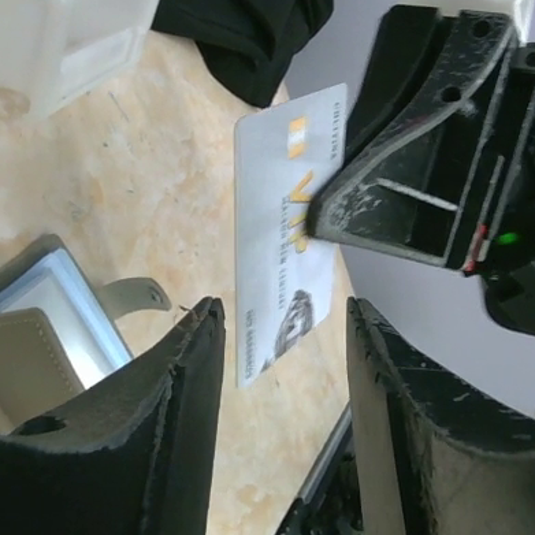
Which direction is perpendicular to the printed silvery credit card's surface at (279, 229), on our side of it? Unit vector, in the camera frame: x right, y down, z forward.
(0.79, 0.30, -0.53)

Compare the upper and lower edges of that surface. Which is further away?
Lower.

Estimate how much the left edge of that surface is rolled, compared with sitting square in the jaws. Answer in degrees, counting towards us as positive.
54

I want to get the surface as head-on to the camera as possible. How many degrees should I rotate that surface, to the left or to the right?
Turn it left by 57°.

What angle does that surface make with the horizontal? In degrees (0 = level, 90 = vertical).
32°.

